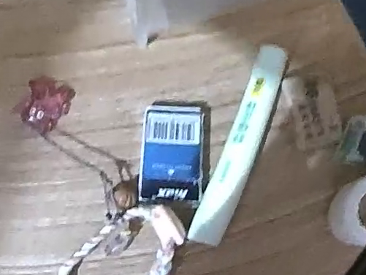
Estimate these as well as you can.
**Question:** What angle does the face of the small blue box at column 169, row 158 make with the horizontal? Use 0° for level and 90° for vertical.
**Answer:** 1°.

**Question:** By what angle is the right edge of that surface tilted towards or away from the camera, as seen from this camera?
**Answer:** 3° away from the camera.

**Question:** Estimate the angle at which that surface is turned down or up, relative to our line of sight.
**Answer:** 7° up.

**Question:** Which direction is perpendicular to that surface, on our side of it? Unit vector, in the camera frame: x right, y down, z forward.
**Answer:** [0.07, -0.17, -0.98]

